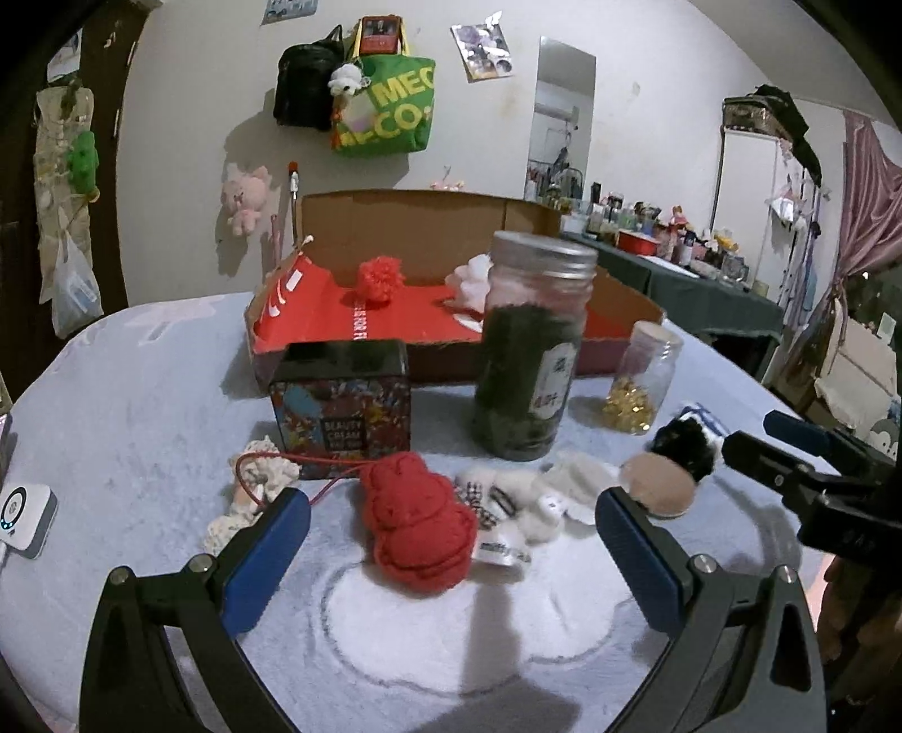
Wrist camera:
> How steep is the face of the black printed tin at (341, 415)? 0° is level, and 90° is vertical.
89 degrees
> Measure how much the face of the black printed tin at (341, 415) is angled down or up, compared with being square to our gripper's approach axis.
down by 19 degrees
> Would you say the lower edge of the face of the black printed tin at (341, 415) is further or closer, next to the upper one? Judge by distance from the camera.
further
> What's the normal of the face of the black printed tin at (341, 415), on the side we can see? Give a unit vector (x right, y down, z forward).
x=0.20, y=0.49, z=-0.85
